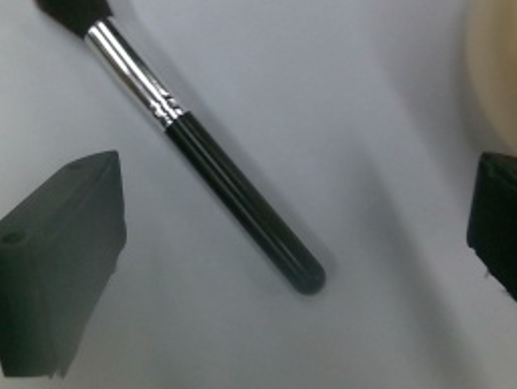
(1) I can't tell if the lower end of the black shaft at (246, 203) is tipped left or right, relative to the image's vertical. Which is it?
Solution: Right.
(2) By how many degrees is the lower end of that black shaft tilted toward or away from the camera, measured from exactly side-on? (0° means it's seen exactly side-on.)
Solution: Toward by 2 degrees.
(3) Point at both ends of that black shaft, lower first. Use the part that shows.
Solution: (318, 289) and (176, 119)
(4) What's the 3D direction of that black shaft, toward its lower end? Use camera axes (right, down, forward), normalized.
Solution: [0.65, 0.76, -0.02]
